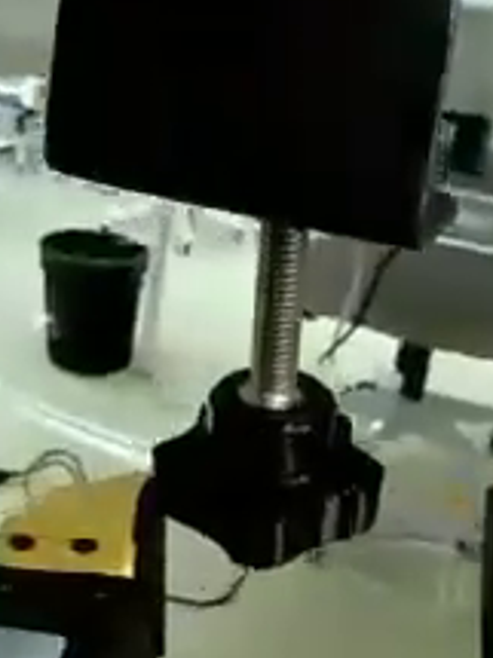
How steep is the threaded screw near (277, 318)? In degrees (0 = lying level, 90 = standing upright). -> 84°.
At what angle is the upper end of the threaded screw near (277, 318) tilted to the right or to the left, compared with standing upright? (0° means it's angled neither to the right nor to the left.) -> 5° left.
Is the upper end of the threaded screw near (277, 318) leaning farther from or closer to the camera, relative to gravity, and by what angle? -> 4° farther.
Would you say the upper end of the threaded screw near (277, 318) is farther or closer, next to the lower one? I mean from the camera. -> Closer.
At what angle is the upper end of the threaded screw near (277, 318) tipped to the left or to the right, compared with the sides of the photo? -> 4° right.
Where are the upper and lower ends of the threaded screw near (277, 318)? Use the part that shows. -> (283, 224) and (271, 411)
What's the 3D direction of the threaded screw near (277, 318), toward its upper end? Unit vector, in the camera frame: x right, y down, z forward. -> (0.06, -0.94, -0.34)
